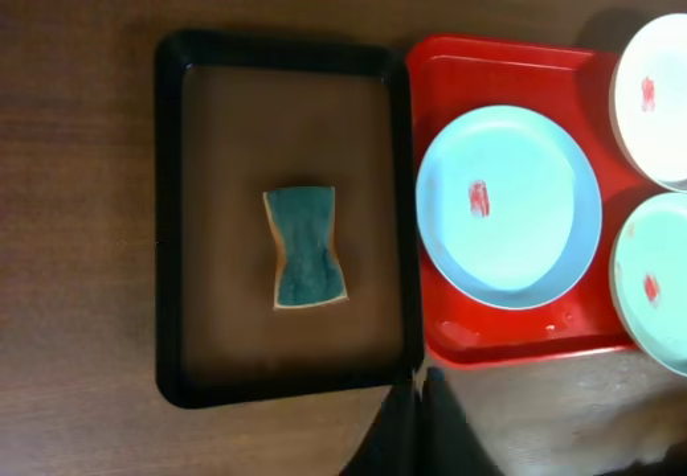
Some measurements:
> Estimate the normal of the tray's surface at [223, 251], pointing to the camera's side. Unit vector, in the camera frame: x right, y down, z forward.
[0.10, -0.12, -0.99]
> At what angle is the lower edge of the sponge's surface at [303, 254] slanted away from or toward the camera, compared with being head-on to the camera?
Toward by 7°
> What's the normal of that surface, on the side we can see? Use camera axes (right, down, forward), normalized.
[0.11, -0.16, -0.98]
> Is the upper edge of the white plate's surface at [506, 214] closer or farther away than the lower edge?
Farther away
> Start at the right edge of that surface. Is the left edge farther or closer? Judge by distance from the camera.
Closer
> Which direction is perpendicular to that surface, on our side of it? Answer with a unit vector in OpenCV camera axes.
[0.09, -0.10, -0.99]
